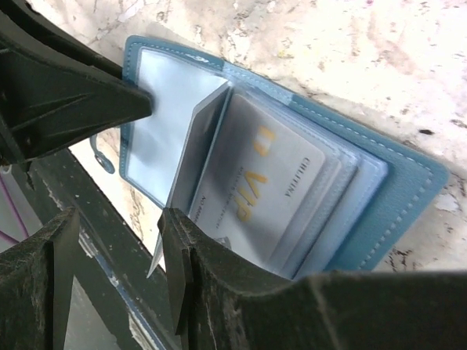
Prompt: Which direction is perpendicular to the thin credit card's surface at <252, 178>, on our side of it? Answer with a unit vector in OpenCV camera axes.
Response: [-0.61, 0.20, -0.77]

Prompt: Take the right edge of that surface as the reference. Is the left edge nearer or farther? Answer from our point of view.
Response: farther

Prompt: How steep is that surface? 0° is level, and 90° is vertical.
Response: 4°

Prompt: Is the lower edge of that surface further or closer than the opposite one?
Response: further

